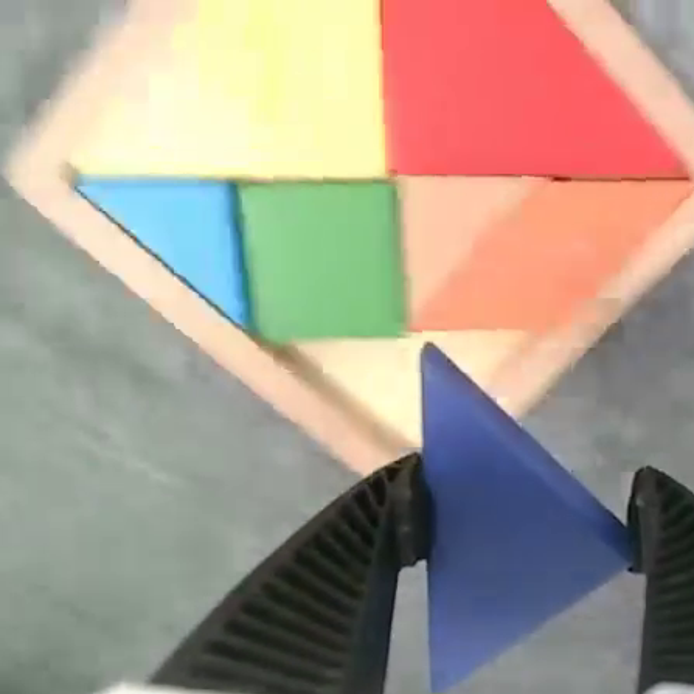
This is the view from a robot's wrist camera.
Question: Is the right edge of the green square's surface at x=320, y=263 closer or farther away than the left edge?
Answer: closer

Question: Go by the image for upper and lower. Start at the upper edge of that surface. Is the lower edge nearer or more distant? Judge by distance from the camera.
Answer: more distant

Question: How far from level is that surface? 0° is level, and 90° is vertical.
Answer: 1°

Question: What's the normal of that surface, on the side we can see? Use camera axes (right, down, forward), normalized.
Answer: x=-0.17, y=0.27, z=-0.95

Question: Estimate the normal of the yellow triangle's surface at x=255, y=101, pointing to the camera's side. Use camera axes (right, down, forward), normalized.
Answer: x=-0.18, y=0.28, z=-0.94

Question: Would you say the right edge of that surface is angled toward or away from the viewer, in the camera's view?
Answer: toward the viewer

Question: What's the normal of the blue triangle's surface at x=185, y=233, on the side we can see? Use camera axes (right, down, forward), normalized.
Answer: x=-0.20, y=0.29, z=-0.94

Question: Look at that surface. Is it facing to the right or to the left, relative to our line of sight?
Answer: to the left

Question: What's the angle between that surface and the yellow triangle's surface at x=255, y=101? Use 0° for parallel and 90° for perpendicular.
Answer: 2°

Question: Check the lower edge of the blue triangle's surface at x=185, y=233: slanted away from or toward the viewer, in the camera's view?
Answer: away from the viewer

